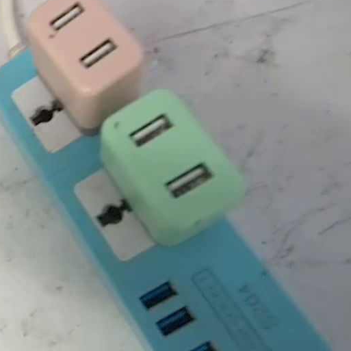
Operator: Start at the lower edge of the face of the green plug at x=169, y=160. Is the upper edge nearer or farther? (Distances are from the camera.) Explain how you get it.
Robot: Normal (right, down, forward): (0.06, -0.21, -0.98)
Result: Farther.
